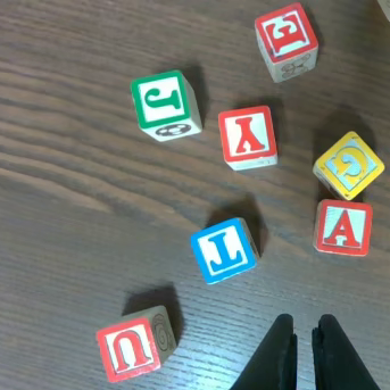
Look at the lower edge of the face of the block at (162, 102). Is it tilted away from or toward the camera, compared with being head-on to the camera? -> Toward
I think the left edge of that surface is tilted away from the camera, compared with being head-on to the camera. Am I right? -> Yep
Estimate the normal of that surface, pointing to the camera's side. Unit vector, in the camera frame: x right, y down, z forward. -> [-0.26, -0.09, -0.96]
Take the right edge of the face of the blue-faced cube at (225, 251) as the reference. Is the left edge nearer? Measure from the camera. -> Nope
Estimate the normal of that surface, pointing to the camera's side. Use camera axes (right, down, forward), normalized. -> [-0.25, -0.08, -0.97]
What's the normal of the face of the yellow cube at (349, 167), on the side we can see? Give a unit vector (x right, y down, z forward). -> [-0.25, -0.06, -0.97]
